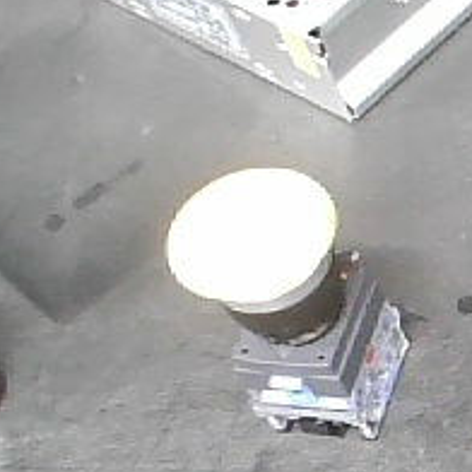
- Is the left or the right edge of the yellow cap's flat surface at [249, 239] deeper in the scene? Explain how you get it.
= Normal (right, down, forward): (-0.27, -0.52, -0.81)
Result: The left edge.
